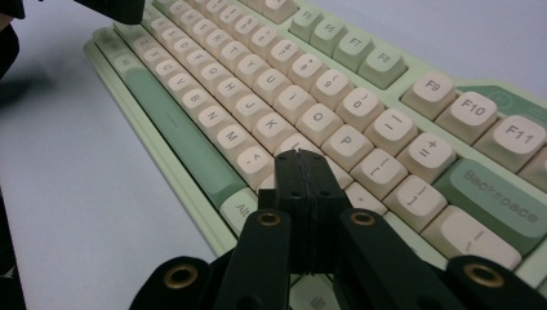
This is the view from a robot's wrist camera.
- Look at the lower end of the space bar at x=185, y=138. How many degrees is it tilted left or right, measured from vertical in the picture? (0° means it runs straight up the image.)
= right by 39 degrees
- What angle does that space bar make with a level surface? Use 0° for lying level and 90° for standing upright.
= 0 degrees
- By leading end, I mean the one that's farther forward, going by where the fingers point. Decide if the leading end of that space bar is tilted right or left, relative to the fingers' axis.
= left
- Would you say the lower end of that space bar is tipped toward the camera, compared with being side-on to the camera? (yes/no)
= yes
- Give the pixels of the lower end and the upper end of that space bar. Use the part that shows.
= x=232, y=197 and x=132, y=72
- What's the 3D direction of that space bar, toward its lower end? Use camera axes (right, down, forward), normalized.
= (0.63, 0.62, -0.48)
